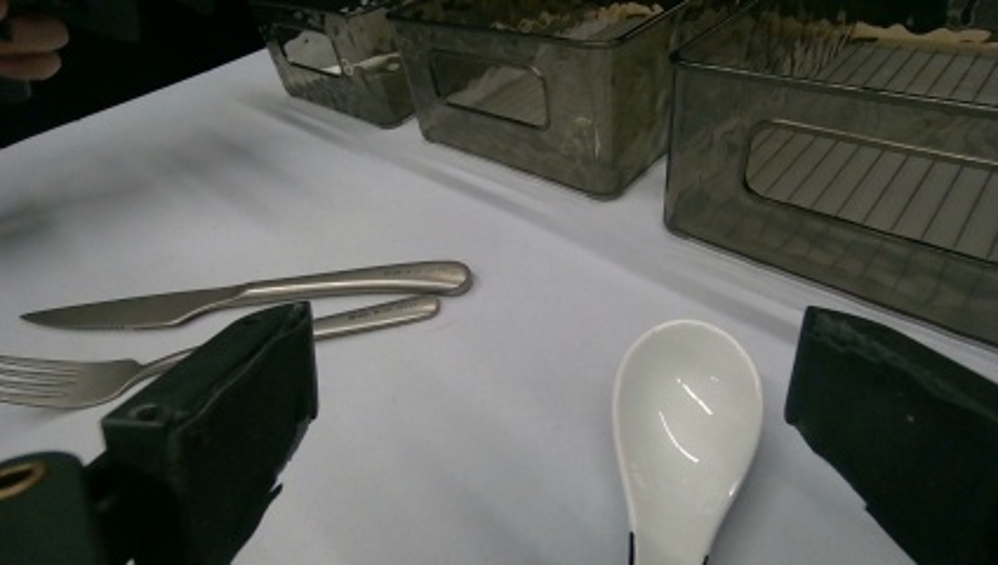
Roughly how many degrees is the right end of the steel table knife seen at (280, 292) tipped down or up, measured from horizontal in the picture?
8° up
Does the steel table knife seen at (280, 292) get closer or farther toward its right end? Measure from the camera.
Closer
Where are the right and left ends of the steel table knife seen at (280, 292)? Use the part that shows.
(470, 267) and (23, 326)
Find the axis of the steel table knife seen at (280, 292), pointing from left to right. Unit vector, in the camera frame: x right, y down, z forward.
(0.99, -0.13, -0.11)
